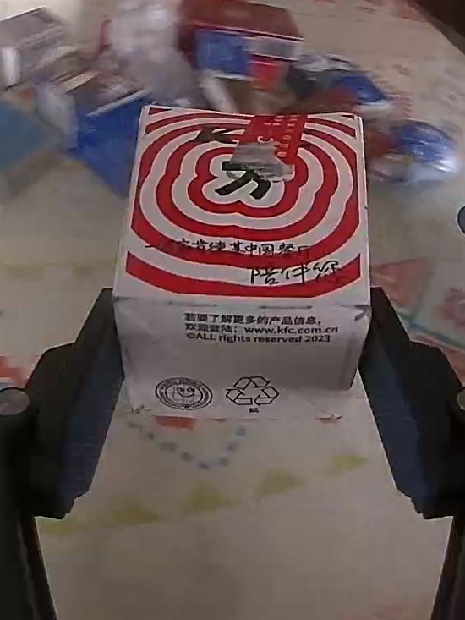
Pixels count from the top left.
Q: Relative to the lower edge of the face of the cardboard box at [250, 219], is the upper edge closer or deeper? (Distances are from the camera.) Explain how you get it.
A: Normal (right, down, forward): x=0.00, y=-0.37, z=-0.93
Result: Deeper
